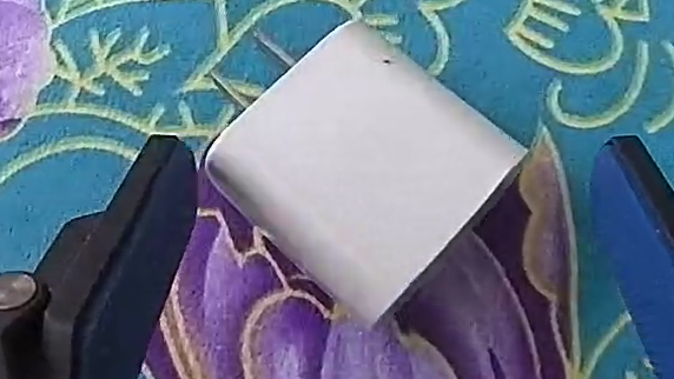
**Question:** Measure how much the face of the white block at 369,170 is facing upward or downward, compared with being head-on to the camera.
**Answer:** 19° upward

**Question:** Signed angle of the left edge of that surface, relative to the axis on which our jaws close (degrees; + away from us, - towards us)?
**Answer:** -1

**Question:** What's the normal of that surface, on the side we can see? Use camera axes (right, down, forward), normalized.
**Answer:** x=-0.05, y=-0.29, z=-0.96

